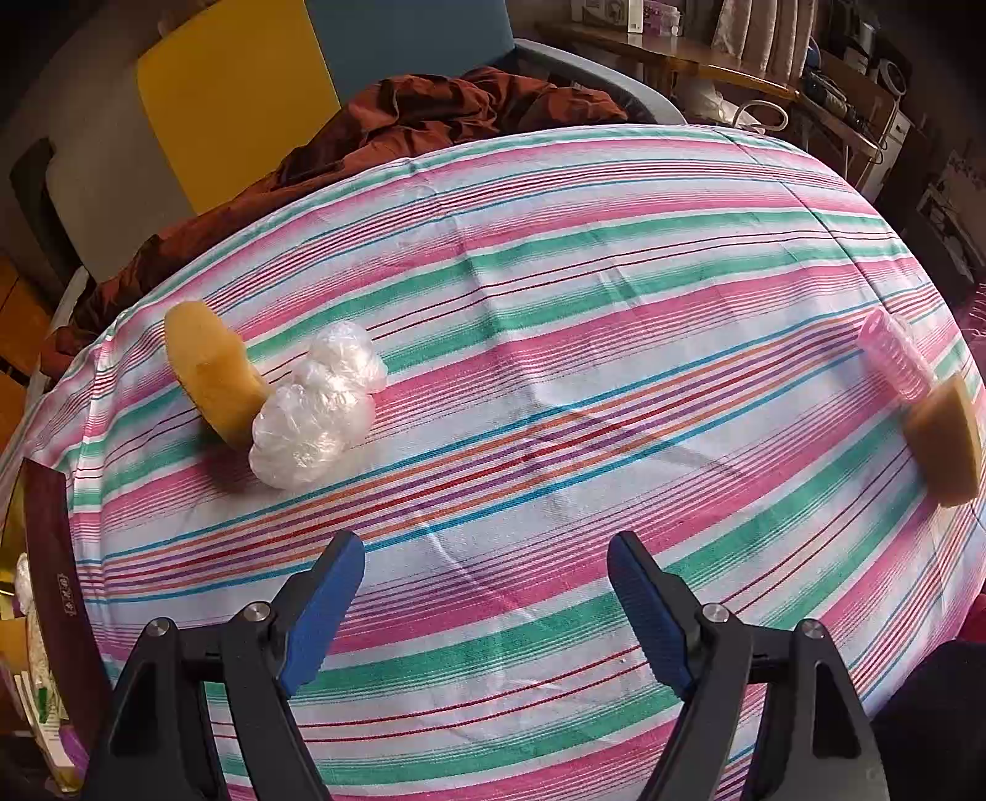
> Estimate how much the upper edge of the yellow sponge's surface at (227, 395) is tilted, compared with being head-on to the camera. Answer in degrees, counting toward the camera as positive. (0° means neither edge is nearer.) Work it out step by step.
Normal (right, down, forward): (0.68, 0.62, -0.38)
Result: 39
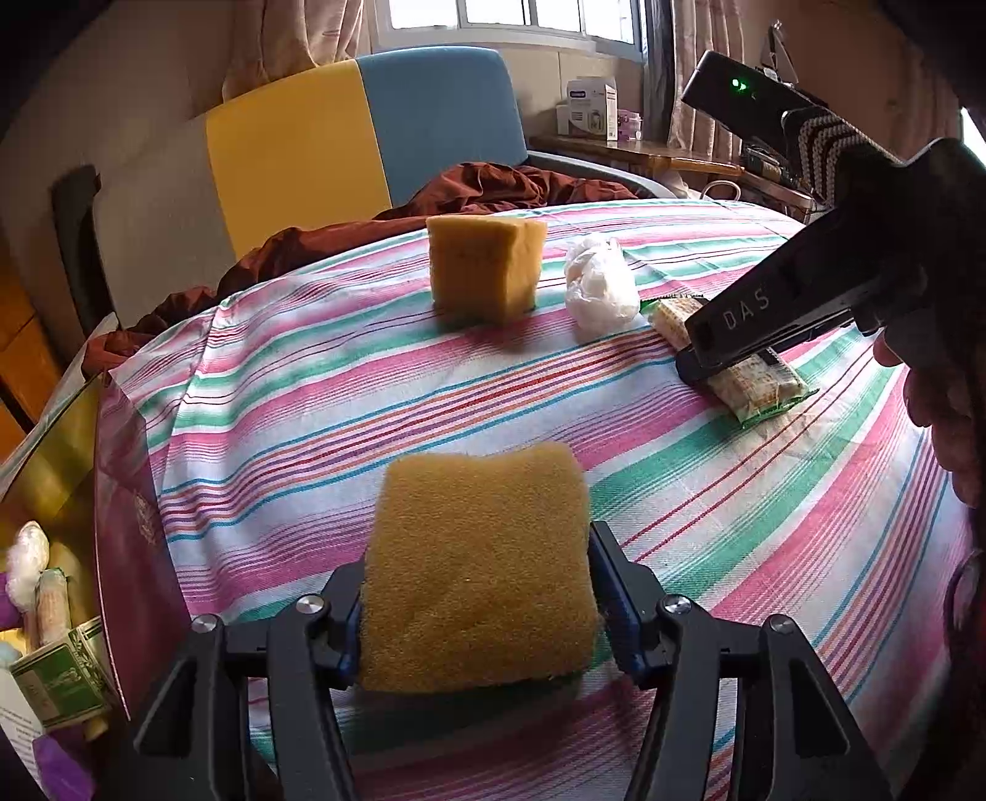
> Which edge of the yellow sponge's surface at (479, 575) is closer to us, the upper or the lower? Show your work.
Normal (right, down, forward): (-0.01, -0.71, -0.71)
Result: lower
